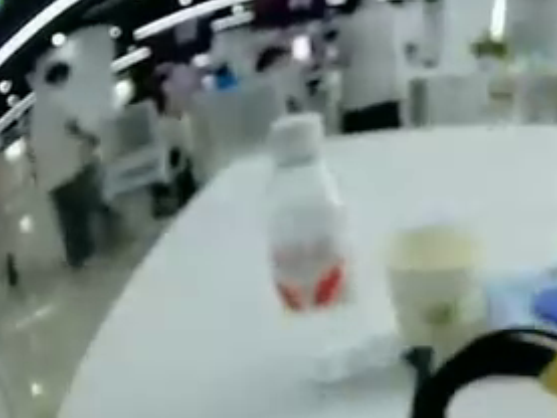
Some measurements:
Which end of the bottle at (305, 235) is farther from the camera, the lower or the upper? Lower
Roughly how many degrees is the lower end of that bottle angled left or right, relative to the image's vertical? Right by 8 deg
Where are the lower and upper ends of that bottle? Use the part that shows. (328, 353) and (295, 115)
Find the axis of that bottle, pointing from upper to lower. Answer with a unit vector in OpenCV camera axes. (0.18, 0.98, 0.10)
